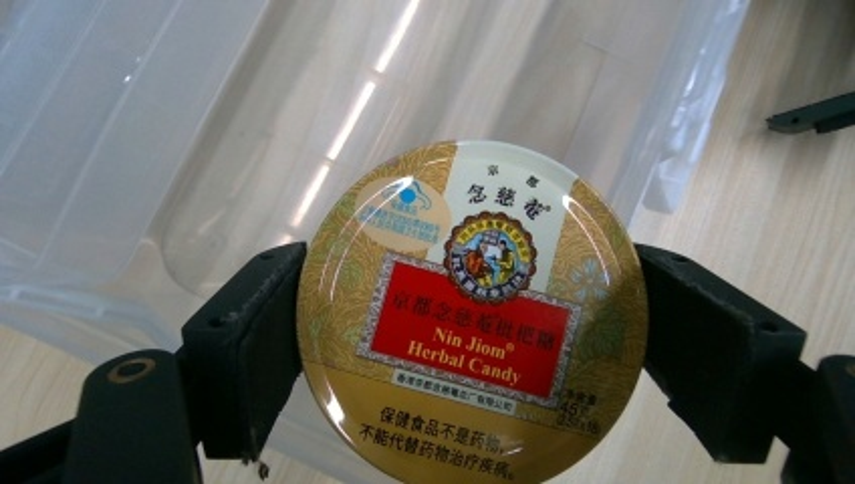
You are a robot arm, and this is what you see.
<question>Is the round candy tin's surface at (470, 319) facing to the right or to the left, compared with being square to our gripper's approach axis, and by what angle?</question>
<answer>to the right by 1 degree</answer>
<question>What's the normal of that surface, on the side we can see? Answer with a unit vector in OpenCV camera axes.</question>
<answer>(0.02, -0.03, -1.00)</answer>
